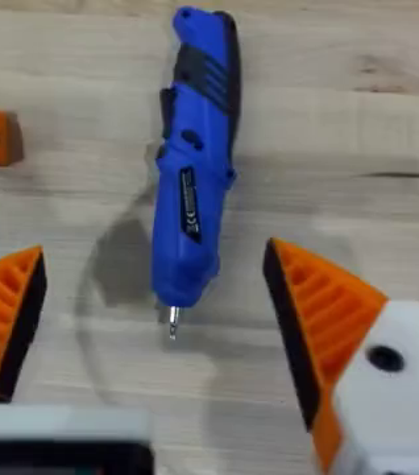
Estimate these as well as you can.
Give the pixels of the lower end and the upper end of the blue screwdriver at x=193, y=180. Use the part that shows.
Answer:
x=173, y=338 and x=214, y=8
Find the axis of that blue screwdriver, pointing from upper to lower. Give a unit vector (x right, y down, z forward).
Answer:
x=-0.13, y=0.99, z=0.01
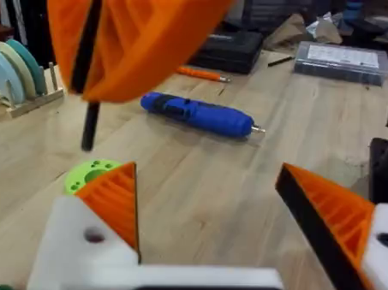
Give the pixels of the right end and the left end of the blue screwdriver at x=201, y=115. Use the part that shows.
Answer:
x=264, y=133 and x=141, y=97
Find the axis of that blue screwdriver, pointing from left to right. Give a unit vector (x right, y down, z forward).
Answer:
x=0.89, y=0.32, z=-0.33
